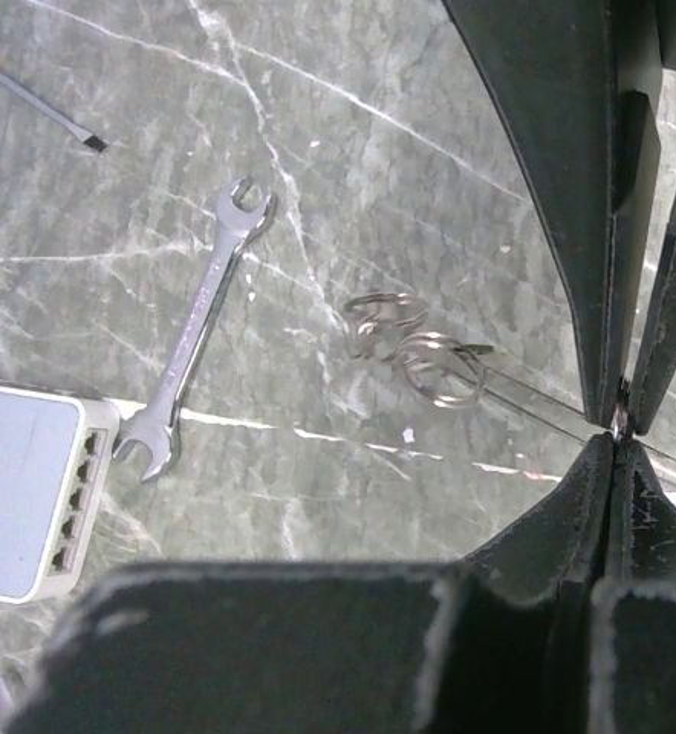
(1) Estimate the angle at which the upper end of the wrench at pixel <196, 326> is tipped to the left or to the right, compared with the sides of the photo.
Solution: Right by 22°.
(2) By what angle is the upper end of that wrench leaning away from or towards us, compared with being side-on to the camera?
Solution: Towards by 1°.
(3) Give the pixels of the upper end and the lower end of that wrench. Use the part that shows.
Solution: <256, 181> and <134, 479>
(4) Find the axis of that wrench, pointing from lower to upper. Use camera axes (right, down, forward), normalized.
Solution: [0.33, -0.94, -0.02]
